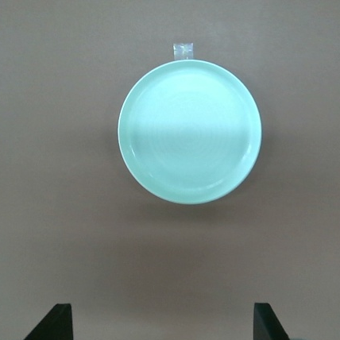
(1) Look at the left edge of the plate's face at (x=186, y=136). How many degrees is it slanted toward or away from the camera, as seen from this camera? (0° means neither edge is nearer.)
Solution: away by 2 deg
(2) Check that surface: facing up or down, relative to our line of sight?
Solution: down
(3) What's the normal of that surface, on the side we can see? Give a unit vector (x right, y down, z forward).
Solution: (-0.08, 0.25, -0.96)
